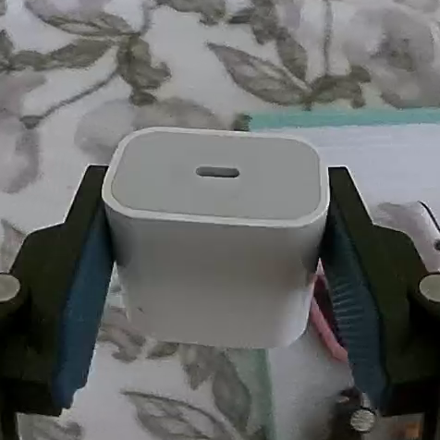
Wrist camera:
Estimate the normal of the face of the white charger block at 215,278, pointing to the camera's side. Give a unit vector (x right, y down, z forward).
[-0.05, 0.73, -0.68]
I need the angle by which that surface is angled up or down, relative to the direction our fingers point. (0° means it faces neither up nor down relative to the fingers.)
14° down.
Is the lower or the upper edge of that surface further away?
Lower.
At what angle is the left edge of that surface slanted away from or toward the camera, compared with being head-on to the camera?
6° away.
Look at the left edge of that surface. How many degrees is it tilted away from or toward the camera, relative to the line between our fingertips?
4° away.
